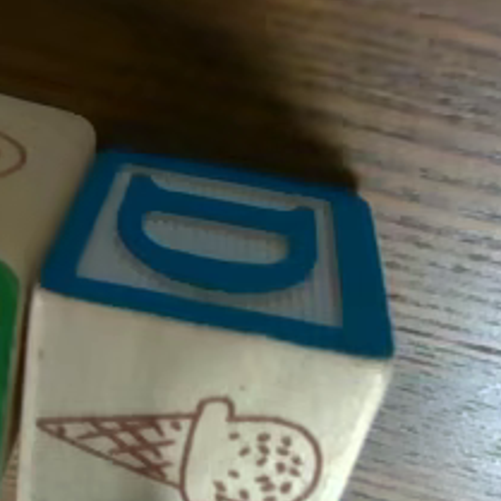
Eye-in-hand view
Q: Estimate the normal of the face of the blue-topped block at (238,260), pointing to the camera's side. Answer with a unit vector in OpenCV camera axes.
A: x=0.24, y=-0.83, z=-0.51
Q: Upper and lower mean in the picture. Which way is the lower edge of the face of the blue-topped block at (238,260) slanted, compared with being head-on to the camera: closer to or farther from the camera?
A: closer to the camera
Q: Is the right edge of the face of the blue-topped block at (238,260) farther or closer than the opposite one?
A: farther
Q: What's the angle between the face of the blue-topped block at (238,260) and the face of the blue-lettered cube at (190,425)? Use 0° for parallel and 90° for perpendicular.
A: 87°
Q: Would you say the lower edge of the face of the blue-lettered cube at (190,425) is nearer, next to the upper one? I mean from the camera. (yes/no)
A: no
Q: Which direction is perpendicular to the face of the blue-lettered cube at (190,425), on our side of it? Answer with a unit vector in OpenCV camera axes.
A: x=-0.01, y=0.48, z=-0.88
